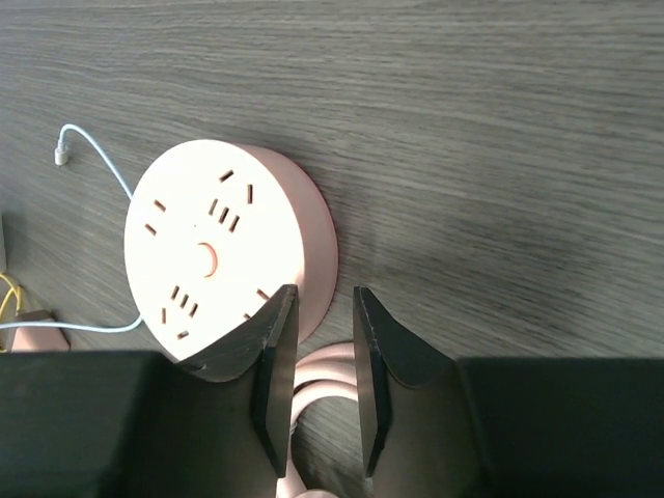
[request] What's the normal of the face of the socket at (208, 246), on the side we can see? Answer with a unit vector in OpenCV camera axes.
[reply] (-0.50, 0.07, -0.86)
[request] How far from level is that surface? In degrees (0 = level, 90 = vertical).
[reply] 4 degrees
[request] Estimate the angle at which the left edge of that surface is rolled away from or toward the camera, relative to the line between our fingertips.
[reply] 30 degrees away
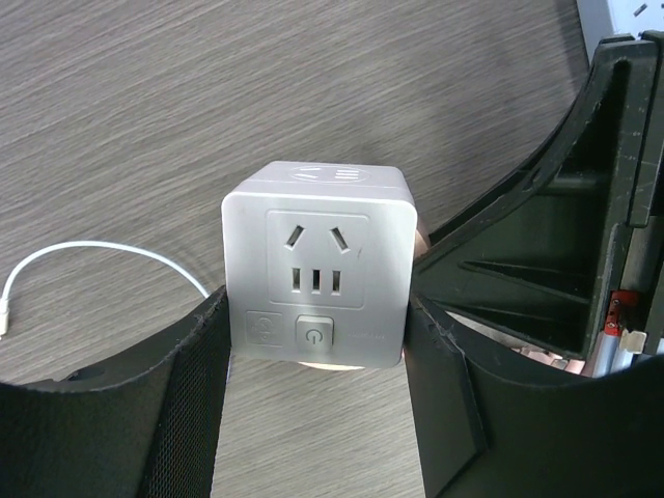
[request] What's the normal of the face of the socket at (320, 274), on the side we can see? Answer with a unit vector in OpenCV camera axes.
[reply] (-0.09, 0.25, -0.96)
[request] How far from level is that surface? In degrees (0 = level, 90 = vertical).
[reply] 15 degrees
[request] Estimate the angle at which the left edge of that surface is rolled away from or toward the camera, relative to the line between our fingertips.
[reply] 6 degrees away
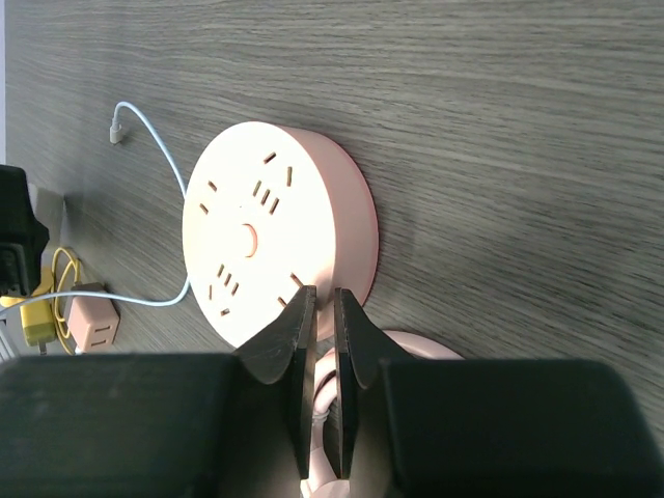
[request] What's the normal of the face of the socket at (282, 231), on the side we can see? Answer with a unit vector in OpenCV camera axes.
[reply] (-0.62, 0.08, -0.78)
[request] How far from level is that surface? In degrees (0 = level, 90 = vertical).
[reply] 2 degrees
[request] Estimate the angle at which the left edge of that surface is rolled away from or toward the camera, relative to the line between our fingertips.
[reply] 38 degrees away
